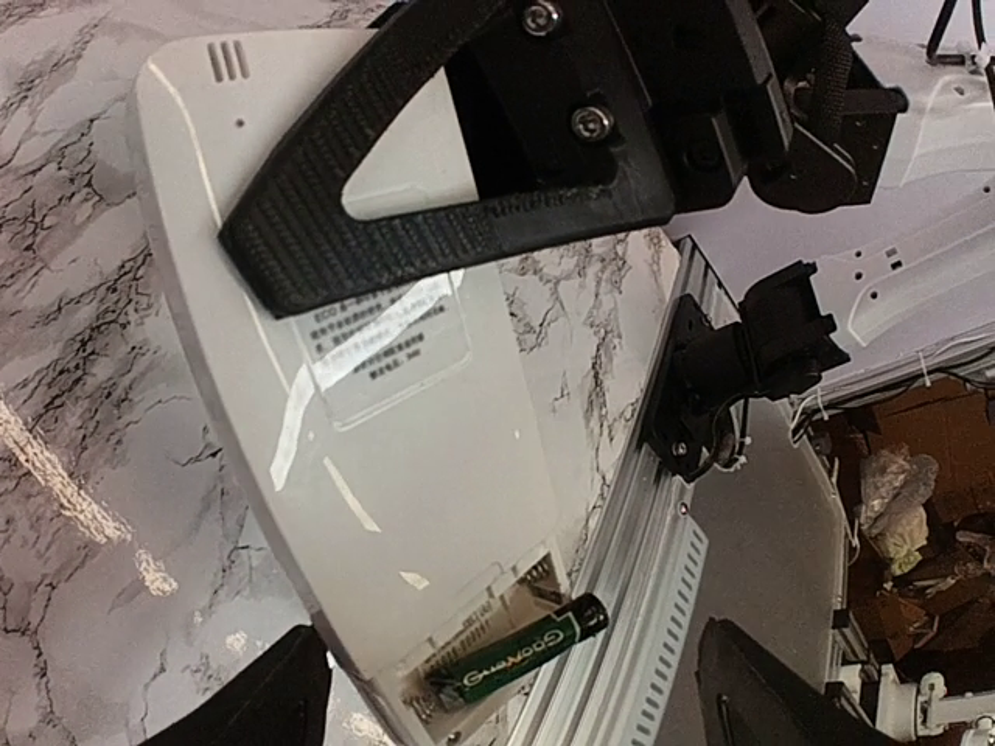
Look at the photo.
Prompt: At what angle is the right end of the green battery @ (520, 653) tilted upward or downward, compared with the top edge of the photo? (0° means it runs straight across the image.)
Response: upward by 29°

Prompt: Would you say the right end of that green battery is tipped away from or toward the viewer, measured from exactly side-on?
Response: away from the viewer

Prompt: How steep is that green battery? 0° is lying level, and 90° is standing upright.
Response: 18°

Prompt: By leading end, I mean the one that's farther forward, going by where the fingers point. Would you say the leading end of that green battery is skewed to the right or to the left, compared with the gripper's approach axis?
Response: to the right

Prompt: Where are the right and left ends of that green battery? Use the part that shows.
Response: (602, 604) and (436, 697)

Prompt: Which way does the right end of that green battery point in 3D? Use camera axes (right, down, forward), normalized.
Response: (0.85, -0.28, 0.45)

